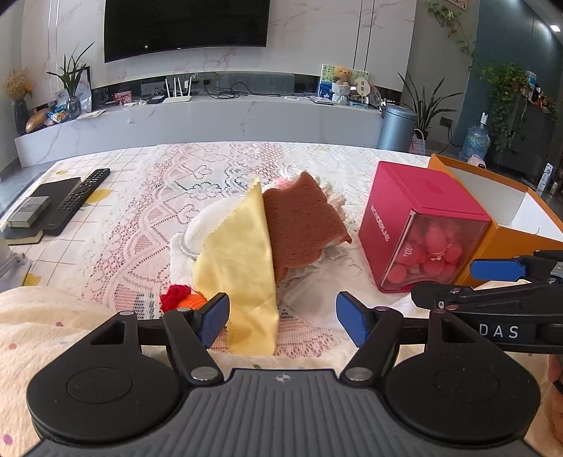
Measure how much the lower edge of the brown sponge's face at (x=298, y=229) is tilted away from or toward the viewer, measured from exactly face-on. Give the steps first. Normal (right, down, forward): (-0.28, 0.02, -0.96)
Result: away by 2°
